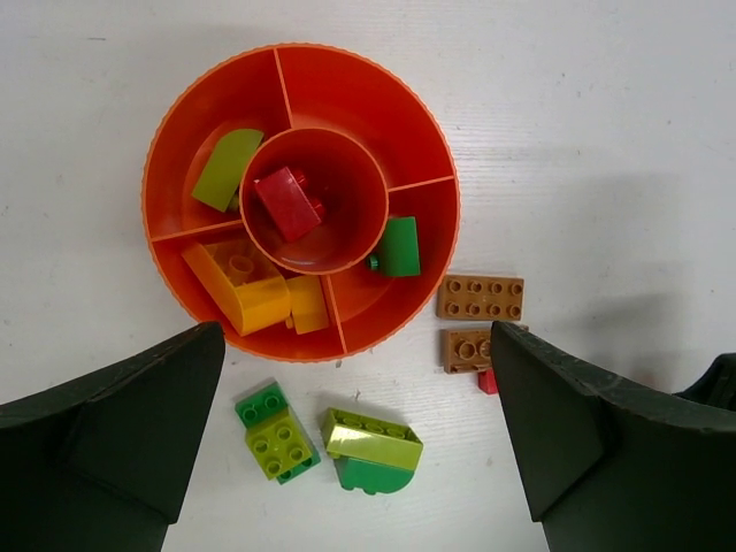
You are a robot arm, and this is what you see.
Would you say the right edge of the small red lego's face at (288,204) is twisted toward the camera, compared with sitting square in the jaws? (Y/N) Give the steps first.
Normal (right, down, forward): [0.27, 0.03, -0.96]
Line between the fingertips: [1.00, -0.01, -0.01]
Result: N
